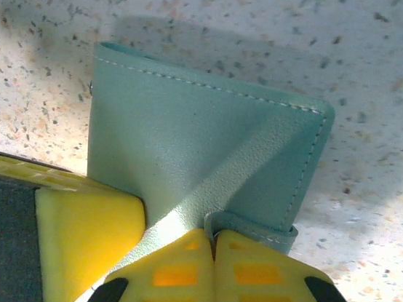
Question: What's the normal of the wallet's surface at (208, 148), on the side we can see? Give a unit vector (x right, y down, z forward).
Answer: x=-0.31, y=0.28, z=-0.91

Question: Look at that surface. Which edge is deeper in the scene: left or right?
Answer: Left

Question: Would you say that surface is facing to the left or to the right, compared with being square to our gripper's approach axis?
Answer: Left

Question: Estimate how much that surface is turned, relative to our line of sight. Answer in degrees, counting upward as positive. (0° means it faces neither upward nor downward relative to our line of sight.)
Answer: -17

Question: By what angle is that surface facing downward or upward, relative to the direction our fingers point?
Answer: 11 deg up

